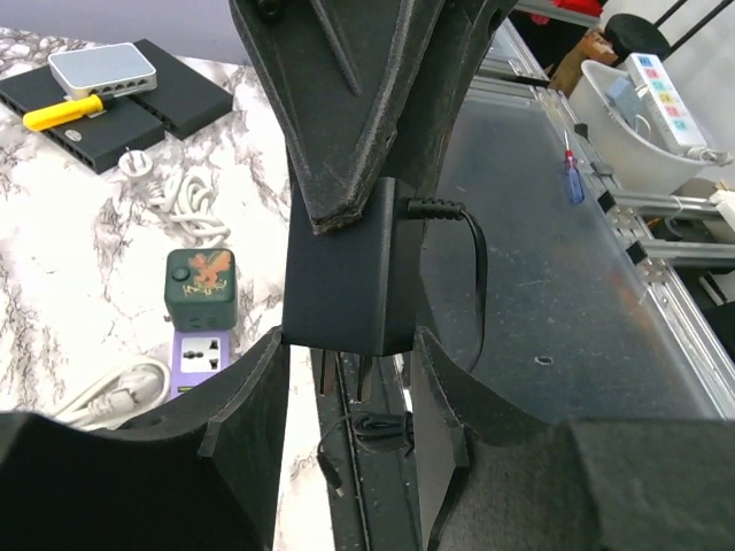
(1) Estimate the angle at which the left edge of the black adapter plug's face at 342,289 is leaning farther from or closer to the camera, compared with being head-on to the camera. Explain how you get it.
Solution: Normal (right, down, forward): x=-0.34, y=-0.16, z=-0.93
Result: 23 degrees farther from the camera
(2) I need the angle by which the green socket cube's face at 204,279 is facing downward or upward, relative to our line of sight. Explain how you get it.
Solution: Normal (right, down, forward): x=0.21, y=-0.51, z=-0.84
Result: 30 degrees upward
